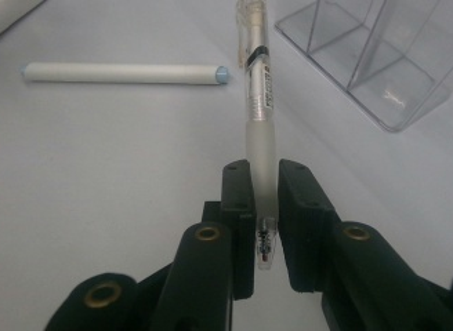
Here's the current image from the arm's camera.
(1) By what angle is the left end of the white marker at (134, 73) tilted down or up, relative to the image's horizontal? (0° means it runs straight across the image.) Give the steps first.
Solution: Ends: left (23, 72); right (228, 75)
Result: up by 1°
